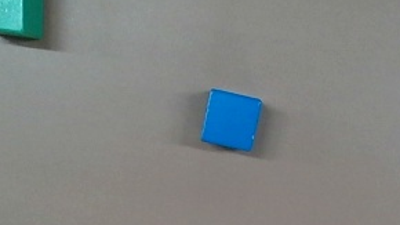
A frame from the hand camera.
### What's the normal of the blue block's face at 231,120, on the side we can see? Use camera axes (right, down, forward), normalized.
[-0.10, -0.01, -0.99]

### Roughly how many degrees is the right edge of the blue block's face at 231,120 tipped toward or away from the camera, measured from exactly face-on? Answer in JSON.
{"direction": "toward", "degrees": 3}

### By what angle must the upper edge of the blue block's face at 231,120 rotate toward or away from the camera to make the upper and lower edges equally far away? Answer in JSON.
{"turn": "none", "degrees": 0}

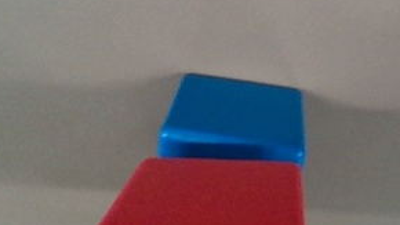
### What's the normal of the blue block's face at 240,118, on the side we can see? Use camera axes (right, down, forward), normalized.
[0.07, -0.86, -0.51]

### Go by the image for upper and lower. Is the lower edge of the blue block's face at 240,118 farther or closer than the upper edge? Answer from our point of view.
Closer.

